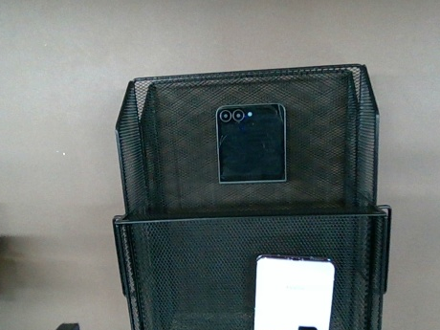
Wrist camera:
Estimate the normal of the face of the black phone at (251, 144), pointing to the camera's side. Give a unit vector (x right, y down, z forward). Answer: [-0.08, 0.13, -0.99]
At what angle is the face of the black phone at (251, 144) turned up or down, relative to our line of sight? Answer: 4° down
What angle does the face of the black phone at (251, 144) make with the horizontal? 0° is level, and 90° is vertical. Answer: 1°
